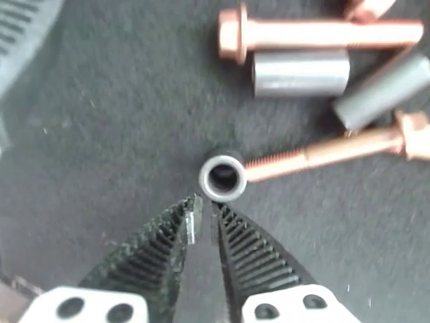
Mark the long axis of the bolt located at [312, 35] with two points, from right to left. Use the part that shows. [422, 37] and [218, 34]
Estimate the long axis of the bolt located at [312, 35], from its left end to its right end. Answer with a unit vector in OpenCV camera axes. (0.99, -0.03, 0.11)
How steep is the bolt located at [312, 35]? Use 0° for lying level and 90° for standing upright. 7 degrees
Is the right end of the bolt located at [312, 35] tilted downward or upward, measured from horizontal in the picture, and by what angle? 1 degree downward
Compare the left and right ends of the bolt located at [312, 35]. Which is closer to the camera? The left end
